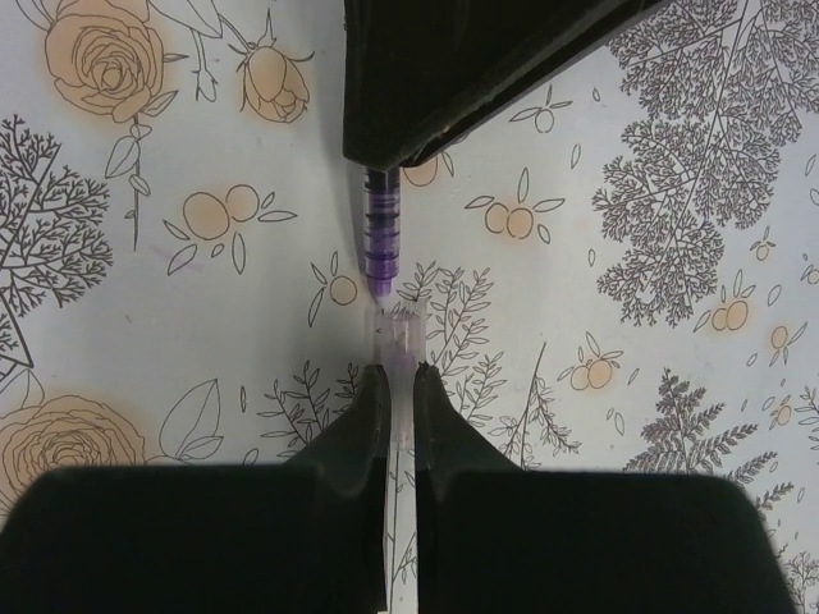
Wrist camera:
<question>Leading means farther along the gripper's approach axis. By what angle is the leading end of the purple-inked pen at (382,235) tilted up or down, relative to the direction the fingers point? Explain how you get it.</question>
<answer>Ends: upper (382,169); lower (381,298)
Axis, lower to upper (right, down, forward): (0.04, -0.86, -0.50)
Fingers: (0.01, -0.76, 0.65)
Result: 71 degrees up.</answer>
